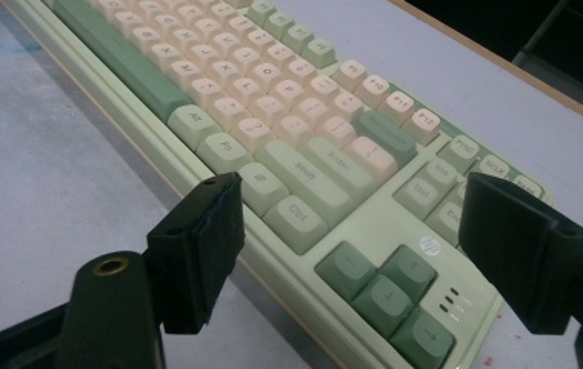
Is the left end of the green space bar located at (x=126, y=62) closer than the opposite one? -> no
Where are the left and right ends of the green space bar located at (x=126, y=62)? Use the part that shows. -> (x=56, y=0) and (x=180, y=111)
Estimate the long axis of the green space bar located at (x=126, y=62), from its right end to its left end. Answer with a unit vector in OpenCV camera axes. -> x=-0.71, y=-0.61, z=0.36
